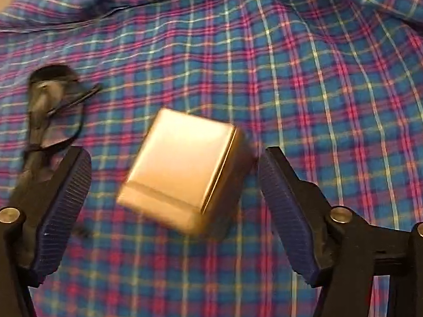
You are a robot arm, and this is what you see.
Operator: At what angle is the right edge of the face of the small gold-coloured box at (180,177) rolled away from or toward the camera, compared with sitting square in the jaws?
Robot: 20 degrees toward the camera
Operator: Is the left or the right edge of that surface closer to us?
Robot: The right edge
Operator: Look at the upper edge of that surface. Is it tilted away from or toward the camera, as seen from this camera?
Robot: Away from the camera
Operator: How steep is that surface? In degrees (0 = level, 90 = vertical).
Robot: 2 degrees
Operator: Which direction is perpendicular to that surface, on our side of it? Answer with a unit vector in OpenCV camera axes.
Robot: x=-0.23, y=-0.28, z=-0.93
